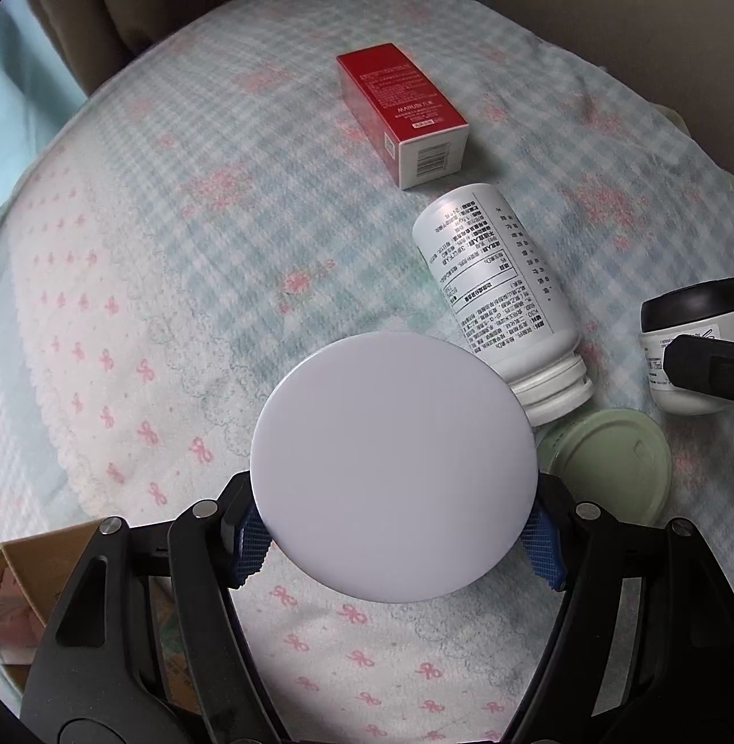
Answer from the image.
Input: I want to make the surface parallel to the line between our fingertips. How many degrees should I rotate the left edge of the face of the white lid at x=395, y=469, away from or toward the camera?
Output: Turn it toward the camera by 2°.
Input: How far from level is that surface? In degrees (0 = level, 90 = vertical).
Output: 3°.
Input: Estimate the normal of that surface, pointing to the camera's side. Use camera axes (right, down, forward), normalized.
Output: x=-0.12, y=-0.06, z=-0.99
